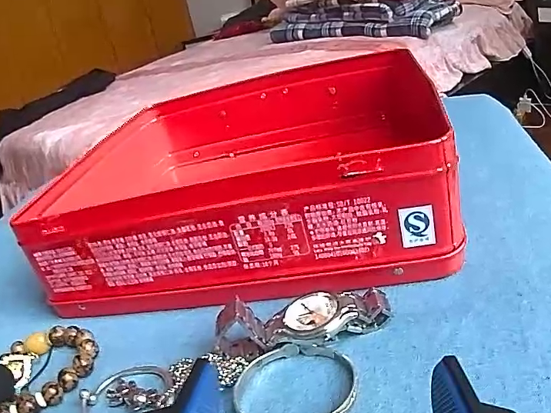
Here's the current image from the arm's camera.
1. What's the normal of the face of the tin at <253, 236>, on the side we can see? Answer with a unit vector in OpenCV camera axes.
[-0.17, 0.46, -0.87]
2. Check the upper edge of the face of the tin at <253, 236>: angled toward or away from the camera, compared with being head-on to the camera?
toward
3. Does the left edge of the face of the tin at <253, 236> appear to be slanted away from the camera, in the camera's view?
yes
